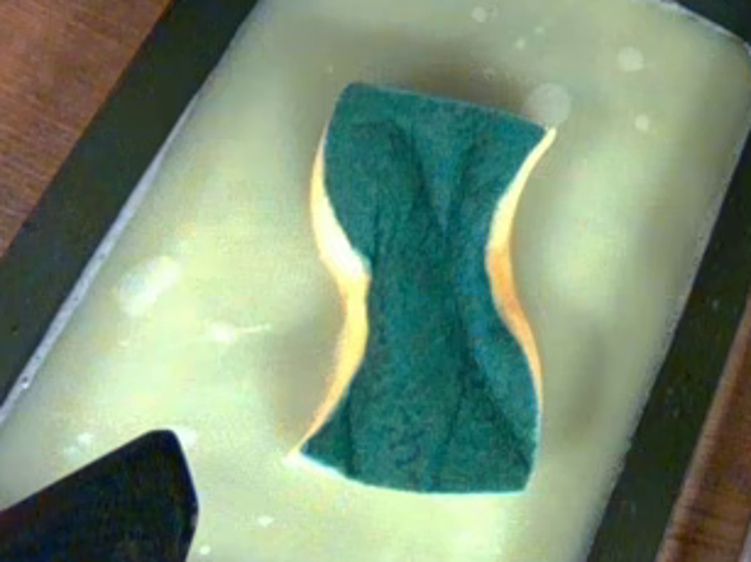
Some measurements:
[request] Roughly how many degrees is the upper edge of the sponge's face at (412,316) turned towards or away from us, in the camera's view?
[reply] Away from us by 4°.
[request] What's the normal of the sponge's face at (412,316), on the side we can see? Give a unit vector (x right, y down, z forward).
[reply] (-0.03, -0.11, -0.99)
